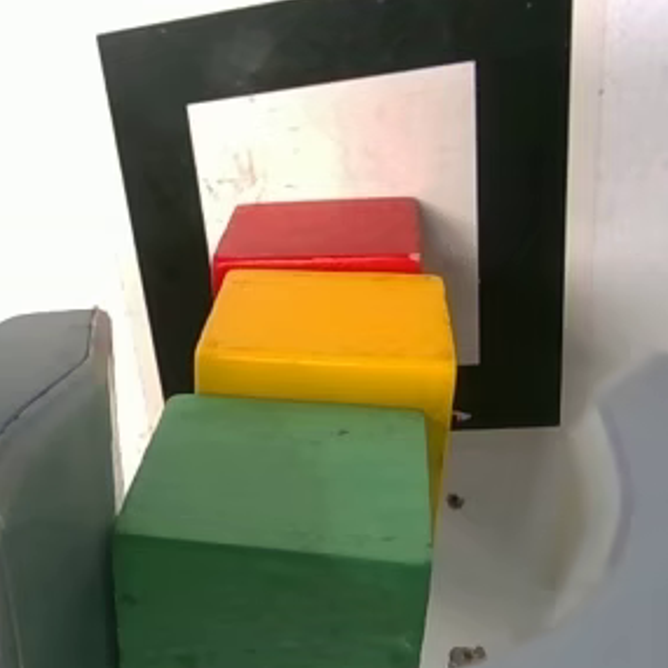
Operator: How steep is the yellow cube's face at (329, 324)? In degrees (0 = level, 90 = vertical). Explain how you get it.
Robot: Normal (right, down, forward): x=0.00, y=-0.90, z=-0.43
Up: x=-0.03, y=0.41, z=-0.91
Result: 89 degrees
